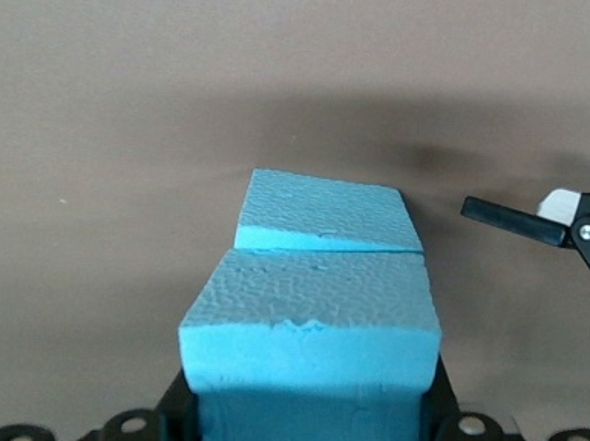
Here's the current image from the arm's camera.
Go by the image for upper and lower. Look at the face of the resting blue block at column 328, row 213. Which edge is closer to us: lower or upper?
The lower edge
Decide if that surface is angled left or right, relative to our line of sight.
Right
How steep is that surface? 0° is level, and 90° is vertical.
87°
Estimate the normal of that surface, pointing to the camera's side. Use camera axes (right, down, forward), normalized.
[0.12, -0.94, -0.32]
